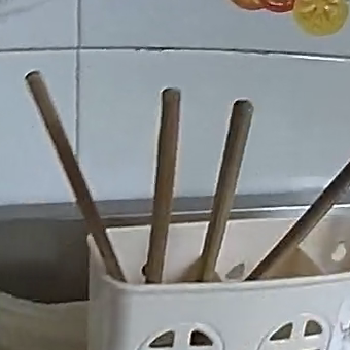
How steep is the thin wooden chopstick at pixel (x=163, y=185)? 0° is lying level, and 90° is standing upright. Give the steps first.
Ends: lower (x=153, y=284); upper (x=172, y=87)
Axis, upper to lower (right, down, forward): x=-0.09, y=0.75, z=0.65
Up: x=0.07, y=-0.94, z=-0.34
Result: 69°.
